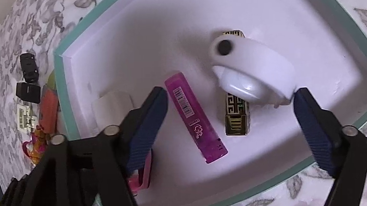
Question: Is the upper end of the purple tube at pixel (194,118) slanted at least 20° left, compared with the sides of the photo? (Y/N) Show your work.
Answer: Ends: upper (171,75); lower (219,158)
Result: Y

